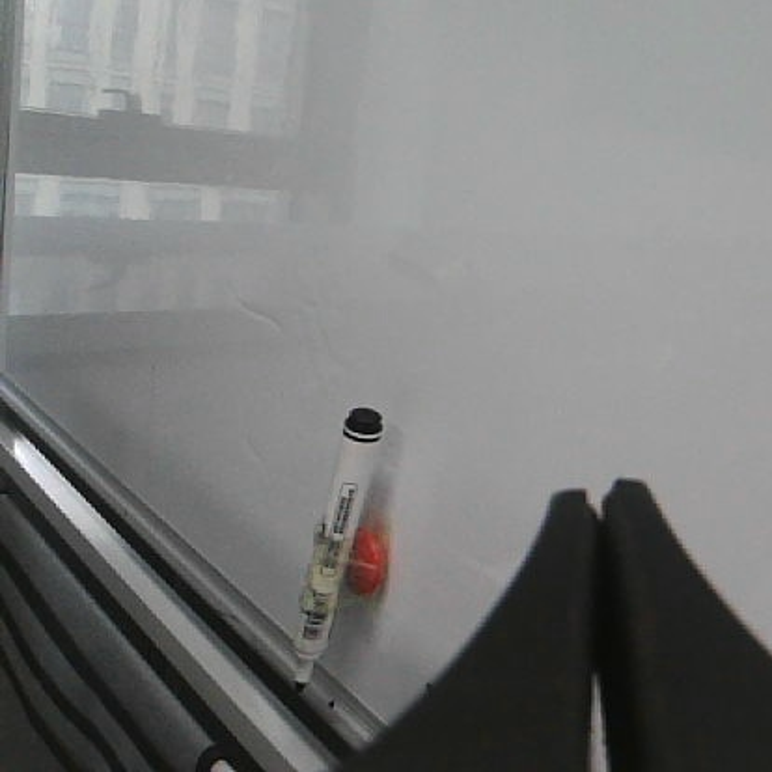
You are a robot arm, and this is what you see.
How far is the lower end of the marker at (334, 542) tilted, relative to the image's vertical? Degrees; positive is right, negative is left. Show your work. Ends: lower (297, 688); upper (368, 408)
Result: -14
